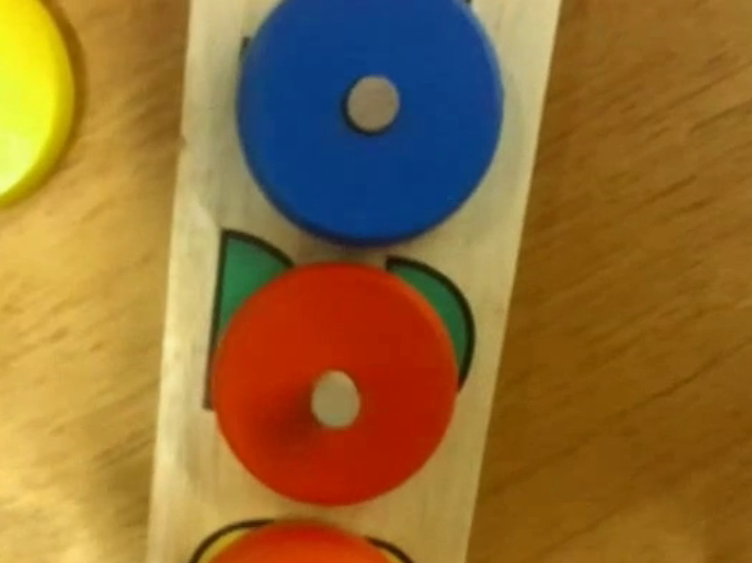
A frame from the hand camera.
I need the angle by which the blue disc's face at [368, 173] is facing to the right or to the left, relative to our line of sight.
right by 4°

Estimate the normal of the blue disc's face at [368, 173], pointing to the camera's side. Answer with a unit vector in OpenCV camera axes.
[0.07, 0.09, -0.99]

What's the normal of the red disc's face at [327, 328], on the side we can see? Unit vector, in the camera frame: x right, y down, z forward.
[0.07, 0.08, -0.99]

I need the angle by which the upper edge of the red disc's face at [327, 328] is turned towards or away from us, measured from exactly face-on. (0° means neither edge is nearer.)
towards by 7°

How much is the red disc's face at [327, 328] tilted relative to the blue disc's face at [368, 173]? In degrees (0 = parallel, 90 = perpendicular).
1°

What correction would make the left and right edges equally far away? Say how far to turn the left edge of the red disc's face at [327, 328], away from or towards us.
turn it away from us by 2°

